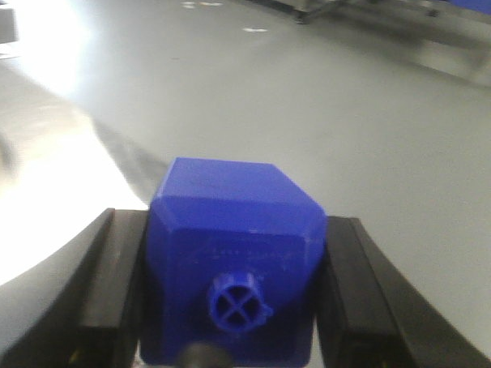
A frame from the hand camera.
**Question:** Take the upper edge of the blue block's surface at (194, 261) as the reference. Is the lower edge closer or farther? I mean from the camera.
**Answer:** farther

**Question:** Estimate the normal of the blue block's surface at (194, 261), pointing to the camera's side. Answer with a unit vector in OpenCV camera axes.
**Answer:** [0.15, 0.36, -0.92]

